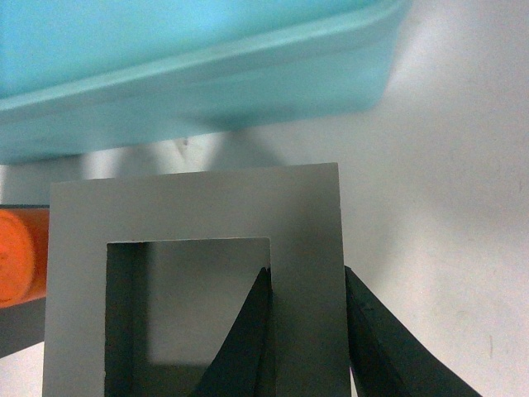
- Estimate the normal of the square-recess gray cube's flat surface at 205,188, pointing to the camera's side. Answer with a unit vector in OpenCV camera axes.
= (-0.13, -0.12, -0.98)
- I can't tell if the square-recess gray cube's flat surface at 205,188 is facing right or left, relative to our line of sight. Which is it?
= Left.
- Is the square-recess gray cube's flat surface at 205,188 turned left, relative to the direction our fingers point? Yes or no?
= Yes.
